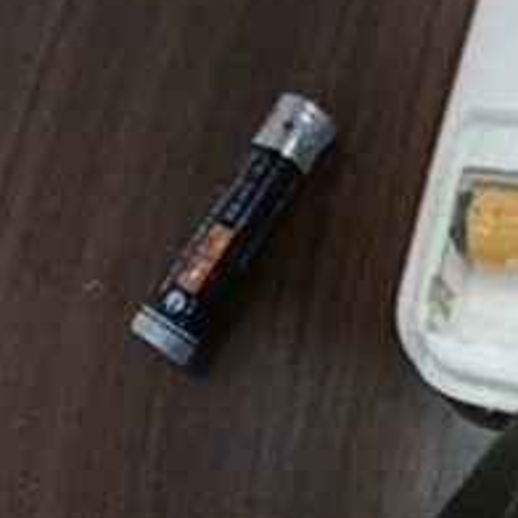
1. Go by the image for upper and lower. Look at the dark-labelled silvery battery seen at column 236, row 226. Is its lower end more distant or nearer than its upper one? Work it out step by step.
Ends: lower column 160, row 352; upper column 315, row 104
Axis, upper to lower (right, down, forward): (-0.53, 0.84, -0.14)
Result: nearer
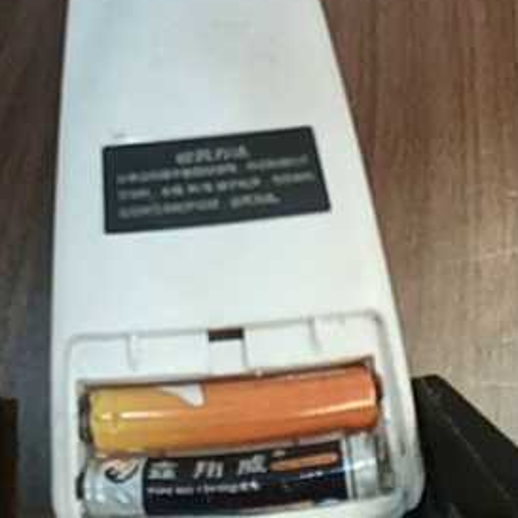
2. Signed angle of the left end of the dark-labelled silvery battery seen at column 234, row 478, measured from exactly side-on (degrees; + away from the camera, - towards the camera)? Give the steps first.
Ends: left column 80, row 480; right column 386, row 462
Axis, right to left (right, down, forward): (-1.00, 0.09, -0.01)
Result: 3
